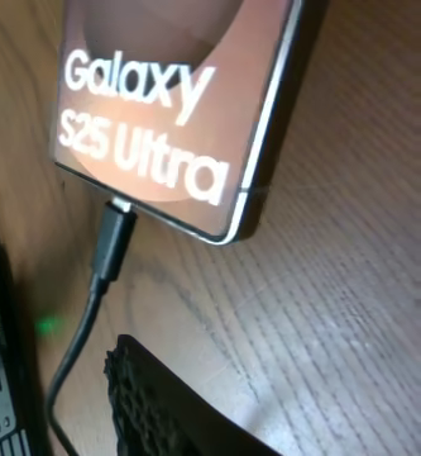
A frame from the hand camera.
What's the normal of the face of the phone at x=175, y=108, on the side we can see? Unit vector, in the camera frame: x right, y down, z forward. [-0.61, 0.12, -0.78]
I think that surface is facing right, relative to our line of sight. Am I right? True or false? false
